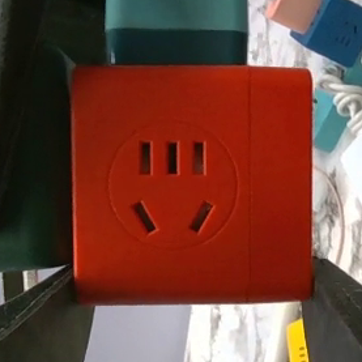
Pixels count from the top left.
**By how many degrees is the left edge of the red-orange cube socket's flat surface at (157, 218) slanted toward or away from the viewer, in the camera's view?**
Away by 4°

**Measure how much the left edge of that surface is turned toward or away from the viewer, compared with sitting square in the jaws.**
Toward by 4°

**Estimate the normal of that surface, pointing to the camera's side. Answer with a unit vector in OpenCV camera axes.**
[-0.02, -0.04, -1.00]

